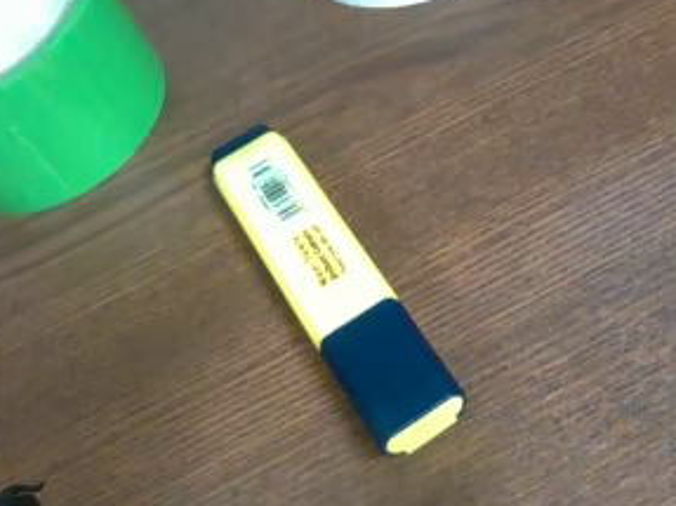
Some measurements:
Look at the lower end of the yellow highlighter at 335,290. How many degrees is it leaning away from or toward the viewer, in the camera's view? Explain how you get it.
Ends: lower 430,440; upper 239,138
Axis, upper to lower (right, down, forward): [0.45, 0.68, -0.58]
Result: 35° toward
